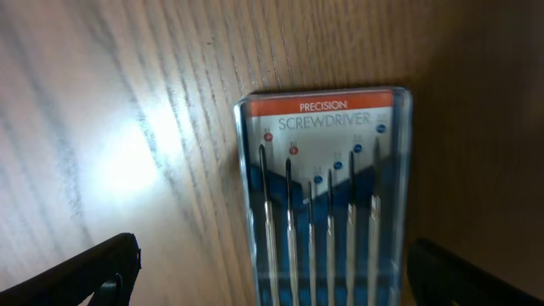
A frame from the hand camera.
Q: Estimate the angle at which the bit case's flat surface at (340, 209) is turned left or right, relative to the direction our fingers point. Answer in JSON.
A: {"direction": "left", "degrees": 1}
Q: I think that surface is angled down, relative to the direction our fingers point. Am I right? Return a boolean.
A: false
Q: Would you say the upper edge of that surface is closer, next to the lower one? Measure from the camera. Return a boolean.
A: true
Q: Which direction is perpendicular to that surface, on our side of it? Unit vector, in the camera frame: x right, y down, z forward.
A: [-0.03, 0.23, -0.97]
